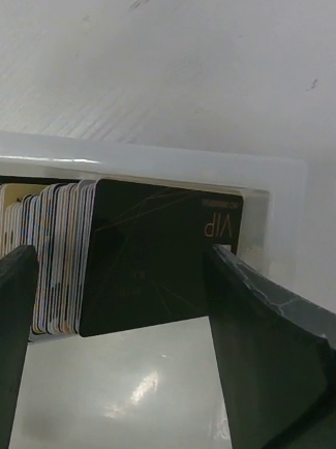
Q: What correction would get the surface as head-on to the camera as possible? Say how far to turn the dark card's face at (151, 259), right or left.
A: Turn it left by 30°.
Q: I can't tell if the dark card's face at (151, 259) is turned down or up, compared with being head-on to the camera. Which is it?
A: Down.
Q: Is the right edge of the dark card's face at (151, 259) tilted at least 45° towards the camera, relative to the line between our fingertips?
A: Nope.
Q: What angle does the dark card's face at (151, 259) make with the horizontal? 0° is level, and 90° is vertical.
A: 35°.
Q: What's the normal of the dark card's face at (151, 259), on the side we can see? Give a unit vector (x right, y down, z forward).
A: [0.52, 0.18, -0.83]
